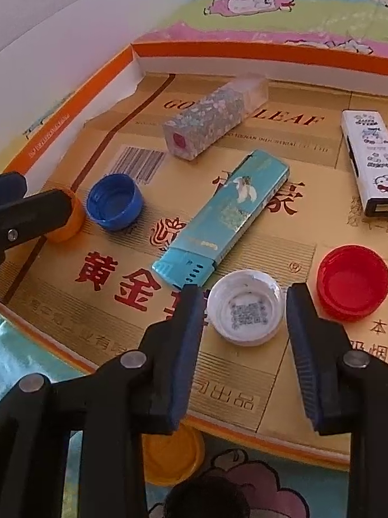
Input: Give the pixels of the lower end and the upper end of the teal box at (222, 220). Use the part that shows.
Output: (168, 284) and (277, 156)
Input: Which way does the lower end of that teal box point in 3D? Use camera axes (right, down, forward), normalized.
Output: [-0.63, 0.75, -0.20]
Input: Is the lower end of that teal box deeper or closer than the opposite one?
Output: Closer
